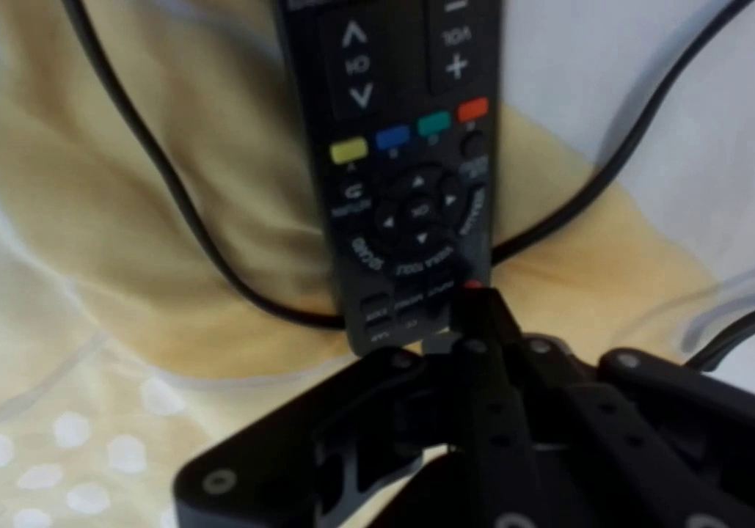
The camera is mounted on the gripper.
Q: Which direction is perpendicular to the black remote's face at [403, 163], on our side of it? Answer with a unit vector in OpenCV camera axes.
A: (0.33, 0.56, -0.76)
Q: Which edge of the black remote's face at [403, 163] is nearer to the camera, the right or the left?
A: left
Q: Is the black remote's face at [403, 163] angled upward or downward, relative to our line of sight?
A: down
